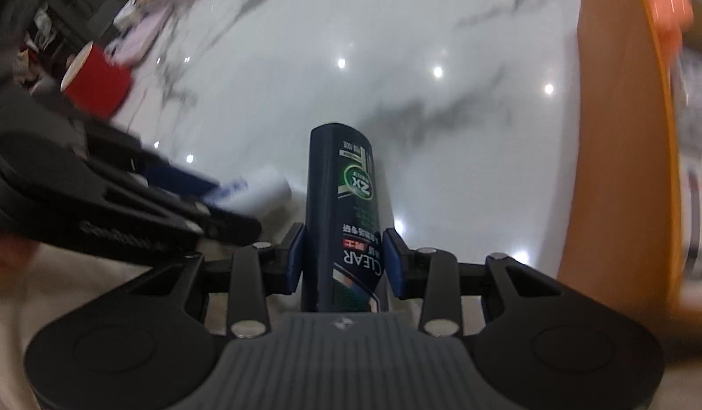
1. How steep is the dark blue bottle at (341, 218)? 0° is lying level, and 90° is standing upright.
10 deg.
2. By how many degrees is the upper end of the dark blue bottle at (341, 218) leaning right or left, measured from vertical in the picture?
Left by 1 deg.
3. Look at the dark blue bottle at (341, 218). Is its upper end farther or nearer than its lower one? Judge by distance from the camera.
Farther.
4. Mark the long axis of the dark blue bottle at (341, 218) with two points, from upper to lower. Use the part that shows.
(340, 123) and (343, 312)
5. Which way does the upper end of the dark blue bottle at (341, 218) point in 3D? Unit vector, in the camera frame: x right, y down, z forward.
[-0.03, -0.85, 0.52]
